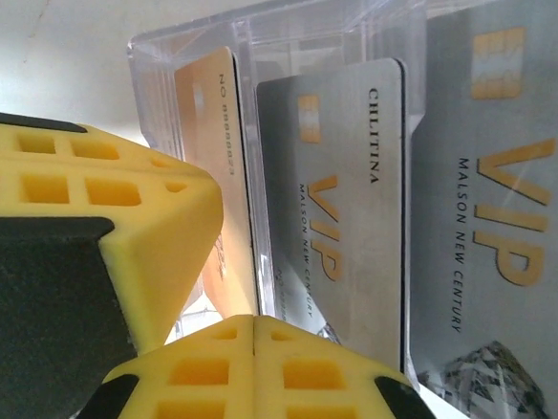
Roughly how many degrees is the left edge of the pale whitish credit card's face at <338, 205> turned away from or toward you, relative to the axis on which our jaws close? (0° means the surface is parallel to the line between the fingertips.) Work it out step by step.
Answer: Normal (right, down, forward): x=-0.81, y=0.23, z=-0.53
Line between the fingertips: x=1.00, y=0.00, z=0.07
Result: 58° away from me
